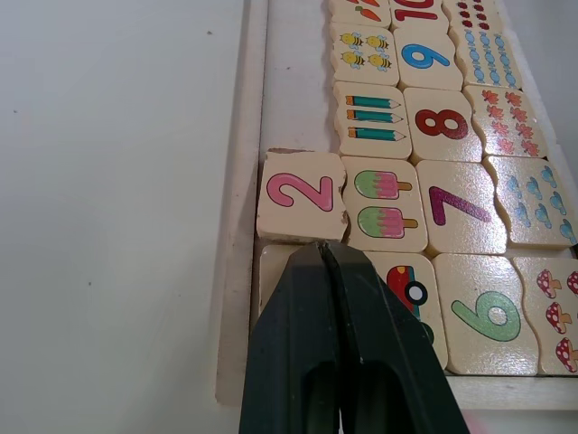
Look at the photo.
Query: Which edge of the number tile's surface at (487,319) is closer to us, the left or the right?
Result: Left.
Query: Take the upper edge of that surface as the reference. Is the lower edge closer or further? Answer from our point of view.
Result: Closer.
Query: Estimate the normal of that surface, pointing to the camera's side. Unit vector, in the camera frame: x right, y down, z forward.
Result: (0.11, -0.42, -0.90)
